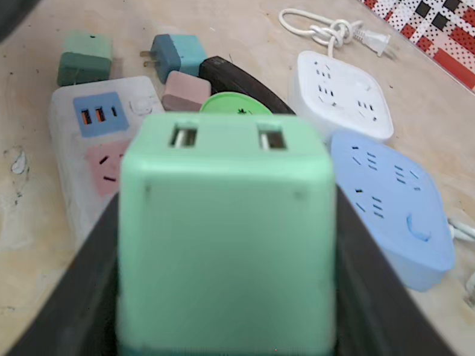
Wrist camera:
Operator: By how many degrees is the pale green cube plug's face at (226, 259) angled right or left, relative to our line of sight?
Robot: Right by 1°
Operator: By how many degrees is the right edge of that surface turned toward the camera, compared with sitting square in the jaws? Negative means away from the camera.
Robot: 0
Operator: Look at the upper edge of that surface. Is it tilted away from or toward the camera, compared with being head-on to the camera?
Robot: Toward
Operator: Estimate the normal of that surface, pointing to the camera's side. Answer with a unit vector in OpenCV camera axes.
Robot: (0.05, 0.34, -0.94)
